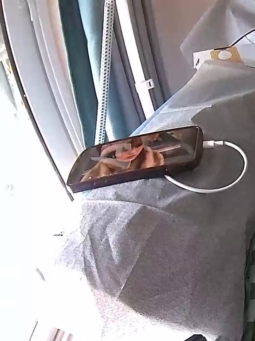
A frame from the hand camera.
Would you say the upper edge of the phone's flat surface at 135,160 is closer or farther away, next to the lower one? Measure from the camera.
Farther away.
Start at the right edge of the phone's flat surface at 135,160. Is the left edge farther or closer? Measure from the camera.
Farther.
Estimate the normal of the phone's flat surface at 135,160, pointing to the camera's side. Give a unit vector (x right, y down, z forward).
[-0.33, -0.77, -0.55]
